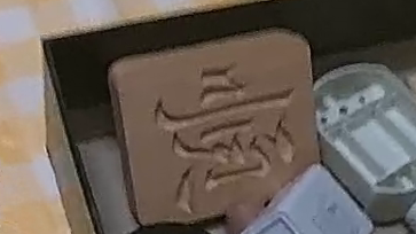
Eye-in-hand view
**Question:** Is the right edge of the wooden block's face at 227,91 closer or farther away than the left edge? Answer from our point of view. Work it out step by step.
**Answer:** Normal (right, down, forward): [0.34, 0.23, -0.91]
Result: farther away

